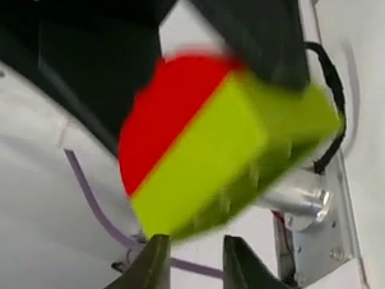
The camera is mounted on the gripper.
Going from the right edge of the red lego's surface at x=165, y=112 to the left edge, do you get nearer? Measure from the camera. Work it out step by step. Normal (right, down, forward): x=-0.79, y=0.04, z=-0.61
Result: no
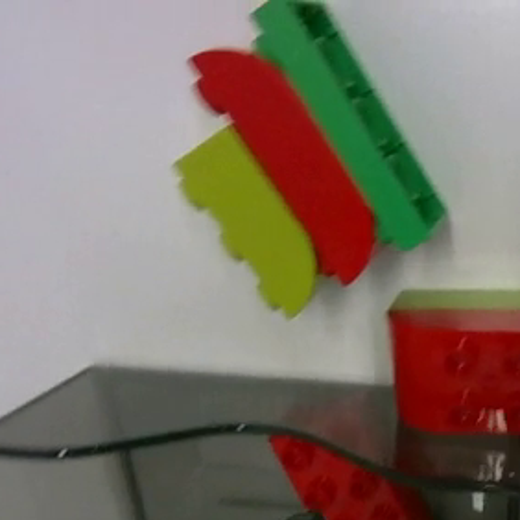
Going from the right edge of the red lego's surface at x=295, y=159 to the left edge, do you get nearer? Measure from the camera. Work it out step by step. Normal (right, down, forward): x=-0.36, y=0.27, z=-0.89
Result: no
